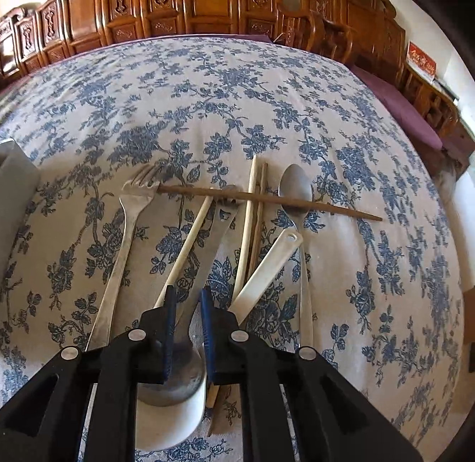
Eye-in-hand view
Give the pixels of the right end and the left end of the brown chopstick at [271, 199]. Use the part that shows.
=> [382, 220] and [157, 188]
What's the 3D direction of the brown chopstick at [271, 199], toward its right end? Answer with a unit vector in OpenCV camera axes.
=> x=0.99, y=0.10, z=0.11
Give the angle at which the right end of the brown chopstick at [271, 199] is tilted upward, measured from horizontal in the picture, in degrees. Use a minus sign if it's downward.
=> -8
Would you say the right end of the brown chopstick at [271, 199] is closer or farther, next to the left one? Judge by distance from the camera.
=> Farther.
